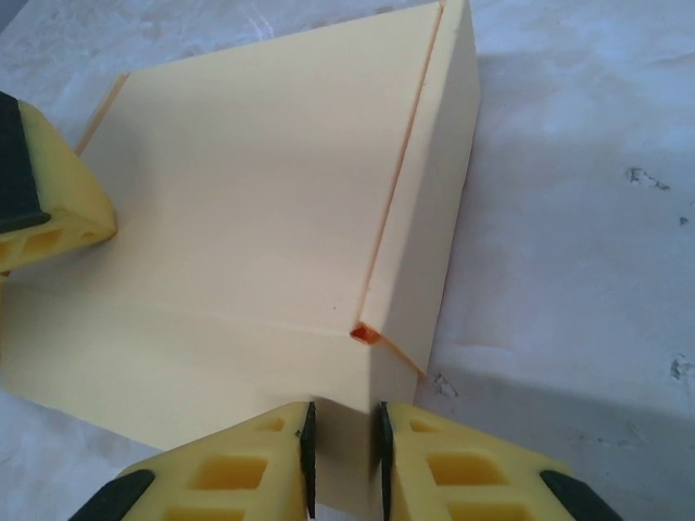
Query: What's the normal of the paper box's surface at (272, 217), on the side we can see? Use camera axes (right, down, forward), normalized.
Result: [-0.38, -0.39, -0.84]
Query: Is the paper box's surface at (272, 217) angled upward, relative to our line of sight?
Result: Yes
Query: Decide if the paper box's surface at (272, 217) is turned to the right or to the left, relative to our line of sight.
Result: To the left
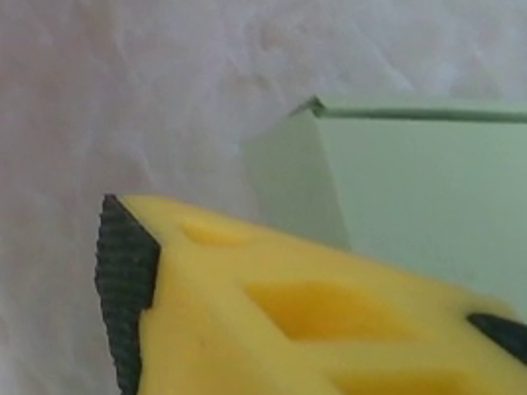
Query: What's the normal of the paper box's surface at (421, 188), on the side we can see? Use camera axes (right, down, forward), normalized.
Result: [0.48, -0.27, -0.83]
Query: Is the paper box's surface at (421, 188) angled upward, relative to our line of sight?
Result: Yes
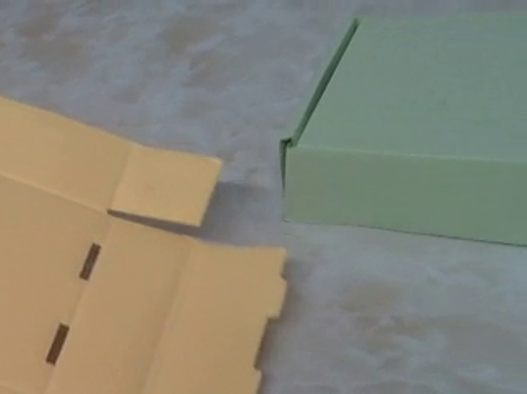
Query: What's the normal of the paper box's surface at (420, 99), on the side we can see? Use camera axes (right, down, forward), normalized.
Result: [-0.05, -0.76, -0.65]
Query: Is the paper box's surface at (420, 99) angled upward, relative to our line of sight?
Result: Yes
